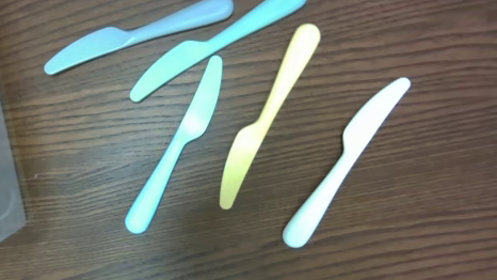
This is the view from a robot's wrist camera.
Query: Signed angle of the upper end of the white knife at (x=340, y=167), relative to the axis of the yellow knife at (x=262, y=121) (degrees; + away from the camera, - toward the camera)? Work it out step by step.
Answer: Ends: upper (x=398, y=75); lower (x=290, y=247)
Axis, lower to upper (right, down, forward): [0.49, -0.85, 0.16]
Other ends: upper (x=315, y=25); lower (x=216, y=205)
Other axis, lower to upper: [0.47, -0.88, 0.12]
Result: 3
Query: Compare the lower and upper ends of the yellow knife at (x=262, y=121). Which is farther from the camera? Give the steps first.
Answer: Ends: lower (x=216, y=205); upper (x=315, y=25)
Axis, upper to lower (right, down, forward): [-0.47, 0.88, -0.12]
Result: upper
